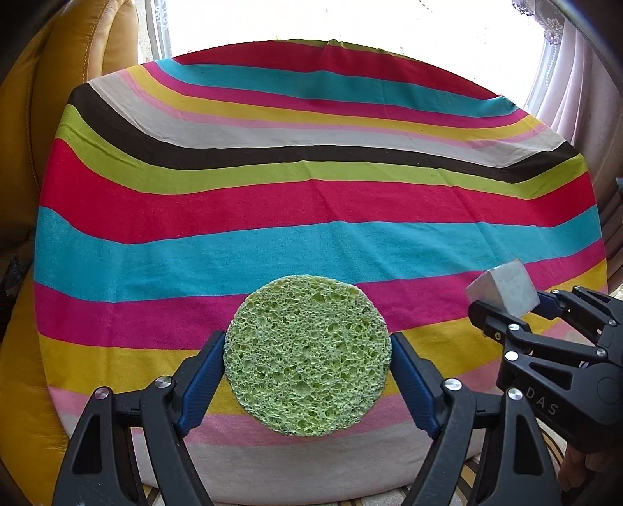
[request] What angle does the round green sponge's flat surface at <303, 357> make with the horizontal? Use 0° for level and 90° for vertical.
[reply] 10°.
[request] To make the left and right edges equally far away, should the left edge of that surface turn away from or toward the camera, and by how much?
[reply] Turn it toward the camera by 2°.
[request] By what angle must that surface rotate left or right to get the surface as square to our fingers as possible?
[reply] Turn it right by 3°.
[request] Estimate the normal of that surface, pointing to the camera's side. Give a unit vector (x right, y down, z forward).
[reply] (0.00, -0.45, -0.89)
